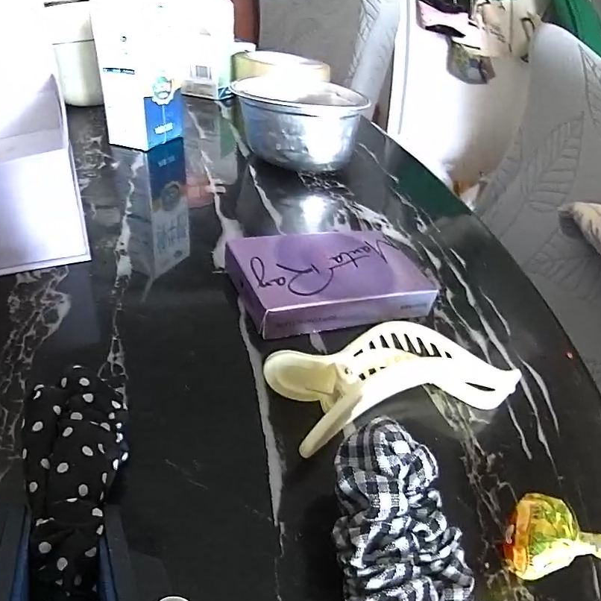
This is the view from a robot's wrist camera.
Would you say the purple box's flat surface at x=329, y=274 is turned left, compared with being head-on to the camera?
No.
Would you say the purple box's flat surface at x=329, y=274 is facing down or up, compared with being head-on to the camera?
Up.
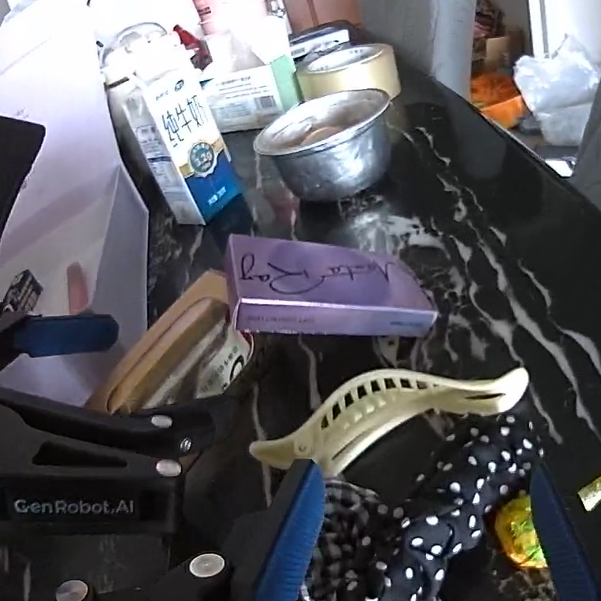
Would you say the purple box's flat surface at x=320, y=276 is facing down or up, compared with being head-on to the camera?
Up.
